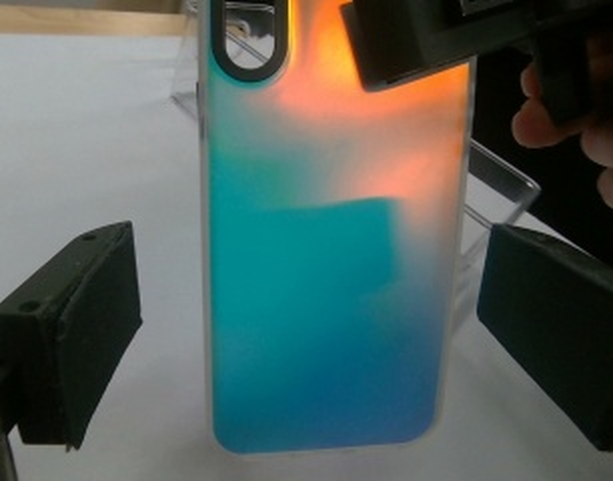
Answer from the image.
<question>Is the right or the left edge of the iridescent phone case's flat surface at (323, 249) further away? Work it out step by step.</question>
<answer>Normal (right, down, forward): [0.19, 0.22, -0.96]
Result: The right edge</answer>
